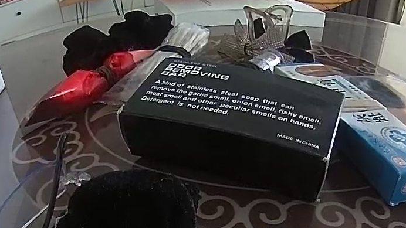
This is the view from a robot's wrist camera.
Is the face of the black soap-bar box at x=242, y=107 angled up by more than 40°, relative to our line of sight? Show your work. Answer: Normal (right, down, forward): x=-0.06, y=-0.77, z=-0.63
Result: yes
